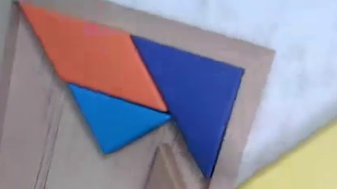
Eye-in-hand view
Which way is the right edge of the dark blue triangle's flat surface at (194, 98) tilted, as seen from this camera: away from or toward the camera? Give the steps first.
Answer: Normal (right, down, forward): x=-0.26, y=0.04, z=-0.96
Result: toward the camera
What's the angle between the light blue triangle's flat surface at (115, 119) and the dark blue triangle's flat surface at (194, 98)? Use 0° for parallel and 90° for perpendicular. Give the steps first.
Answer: Normal (right, down, forward): x=-0.28, y=0.04, z=-0.96
Other normal: x=-0.26, y=0.04, z=-0.96
Result: 1 degree
